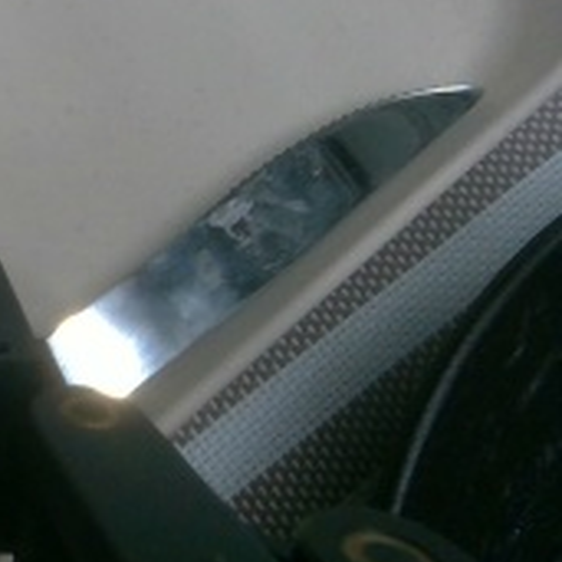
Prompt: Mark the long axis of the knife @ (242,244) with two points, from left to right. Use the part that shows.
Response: (67,378) and (463,77)

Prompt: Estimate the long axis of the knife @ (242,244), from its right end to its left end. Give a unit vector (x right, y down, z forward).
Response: x=-0.63, y=0.57, z=-0.54

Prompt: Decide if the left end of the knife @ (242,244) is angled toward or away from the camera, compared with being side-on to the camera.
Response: toward

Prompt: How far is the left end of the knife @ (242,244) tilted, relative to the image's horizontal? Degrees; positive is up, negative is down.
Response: -37

